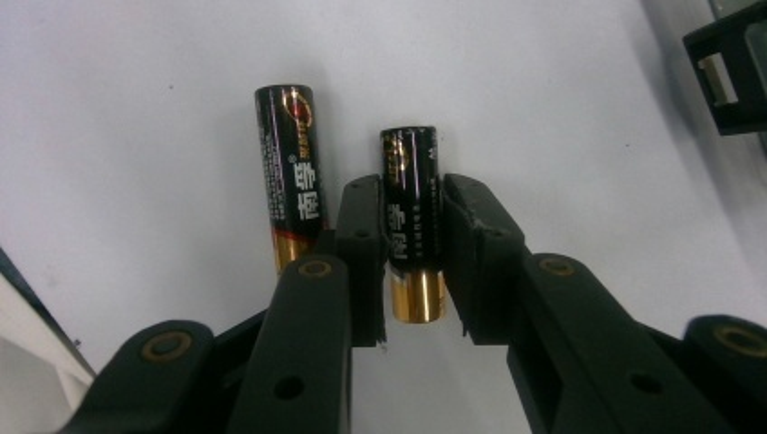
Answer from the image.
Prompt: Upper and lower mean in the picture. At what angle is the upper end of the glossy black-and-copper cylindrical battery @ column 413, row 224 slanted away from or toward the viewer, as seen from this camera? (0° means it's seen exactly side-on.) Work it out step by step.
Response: Ends: upper column 406, row 127; lower column 420, row 322
Axis, lower to upper (right, down, forward): (-0.08, -0.99, -0.11)
Result: toward by 8°

